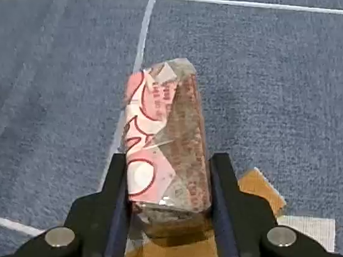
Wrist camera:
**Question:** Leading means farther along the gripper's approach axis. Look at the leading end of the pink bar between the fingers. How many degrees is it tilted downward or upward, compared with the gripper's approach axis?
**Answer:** 40 degrees up

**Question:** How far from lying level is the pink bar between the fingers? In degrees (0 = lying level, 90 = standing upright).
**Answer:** 6 degrees

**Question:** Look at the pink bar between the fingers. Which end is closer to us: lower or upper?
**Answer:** lower

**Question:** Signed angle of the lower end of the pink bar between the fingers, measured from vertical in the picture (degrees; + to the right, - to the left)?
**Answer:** 4

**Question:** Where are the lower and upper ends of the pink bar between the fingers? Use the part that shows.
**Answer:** column 173, row 237 and column 160, row 59

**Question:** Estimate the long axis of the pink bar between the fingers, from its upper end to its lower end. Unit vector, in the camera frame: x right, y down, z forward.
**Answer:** x=0.07, y=0.90, z=-0.42

